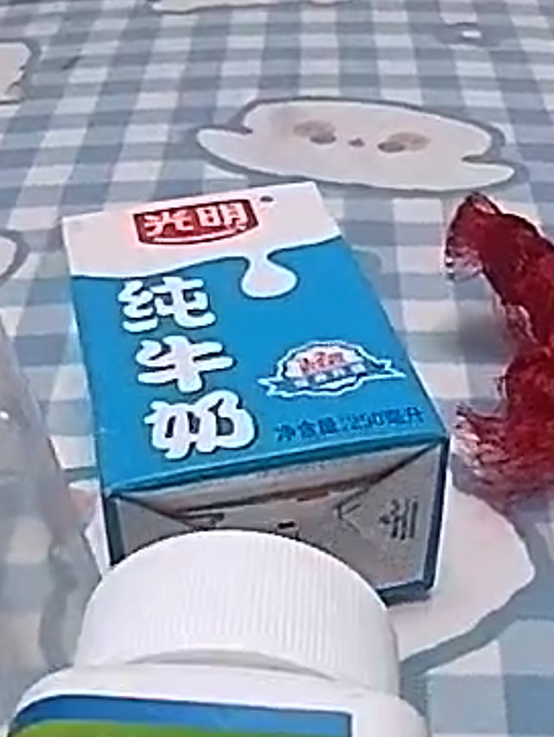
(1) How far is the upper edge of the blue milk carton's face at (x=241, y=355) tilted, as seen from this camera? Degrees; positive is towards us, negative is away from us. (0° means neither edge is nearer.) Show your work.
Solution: Normal (right, down, forward): [-0.09, -0.82, -0.56]
Result: -57
